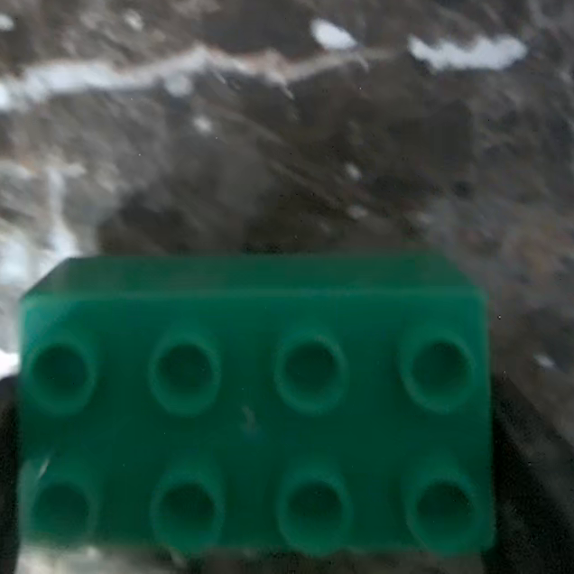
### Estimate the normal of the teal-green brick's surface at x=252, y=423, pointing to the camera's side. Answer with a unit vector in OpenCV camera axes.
[0.01, 0.31, -0.95]

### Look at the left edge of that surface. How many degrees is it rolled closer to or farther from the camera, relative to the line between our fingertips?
3° farther

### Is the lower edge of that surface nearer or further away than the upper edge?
further away

